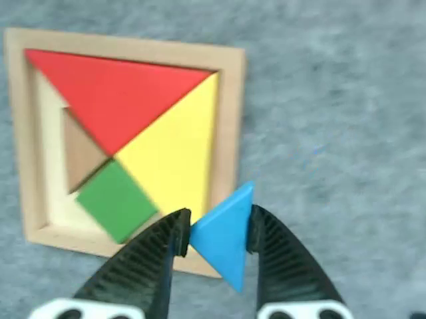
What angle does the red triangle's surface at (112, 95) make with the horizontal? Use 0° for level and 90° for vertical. 1 degree
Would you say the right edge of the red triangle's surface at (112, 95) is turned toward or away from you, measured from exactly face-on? toward
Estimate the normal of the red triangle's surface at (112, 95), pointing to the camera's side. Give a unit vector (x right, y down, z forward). (-0.19, 0.21, -0.96)
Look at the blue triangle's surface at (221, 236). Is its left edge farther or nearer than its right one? nearer
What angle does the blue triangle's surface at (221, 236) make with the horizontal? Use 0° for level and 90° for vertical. 18 degrees
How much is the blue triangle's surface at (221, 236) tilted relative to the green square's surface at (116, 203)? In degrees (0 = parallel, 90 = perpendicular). 17 degrees
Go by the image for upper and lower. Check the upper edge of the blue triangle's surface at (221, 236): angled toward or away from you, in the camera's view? toward
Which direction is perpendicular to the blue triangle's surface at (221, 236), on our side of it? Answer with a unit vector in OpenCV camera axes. (0.11, 0.17, -0.98)
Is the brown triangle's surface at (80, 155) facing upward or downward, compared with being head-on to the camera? down
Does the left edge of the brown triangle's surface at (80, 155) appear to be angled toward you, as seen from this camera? no
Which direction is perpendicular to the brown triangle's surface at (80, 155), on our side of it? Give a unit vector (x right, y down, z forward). (-0.24, 0.22, -0.95)
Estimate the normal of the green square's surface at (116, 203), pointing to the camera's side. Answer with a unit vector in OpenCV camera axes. (-0.18, 0.23, -0.96)
